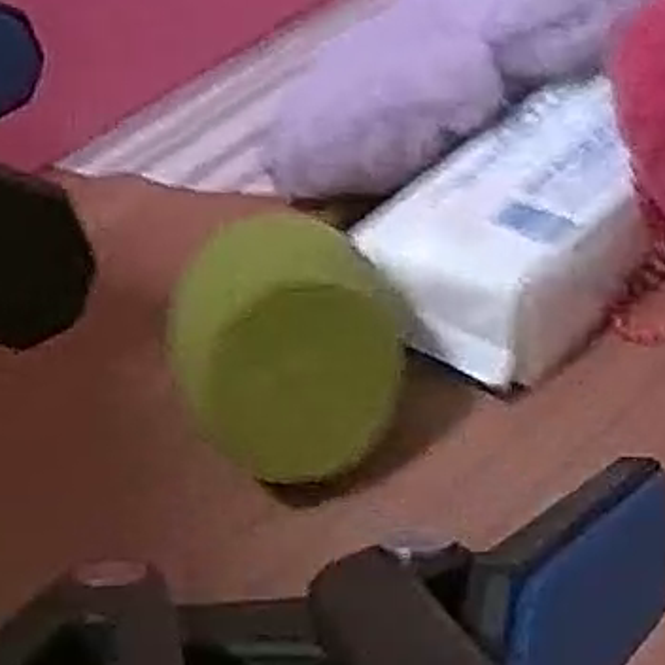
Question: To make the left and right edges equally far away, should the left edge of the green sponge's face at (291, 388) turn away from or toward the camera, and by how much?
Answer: turn it away from the camera by 15 degrees

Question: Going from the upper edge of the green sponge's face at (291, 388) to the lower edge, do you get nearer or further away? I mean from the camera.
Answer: further away

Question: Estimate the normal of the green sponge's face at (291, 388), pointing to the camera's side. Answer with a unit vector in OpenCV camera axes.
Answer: x=0.27, y=0.31, z=-0.91

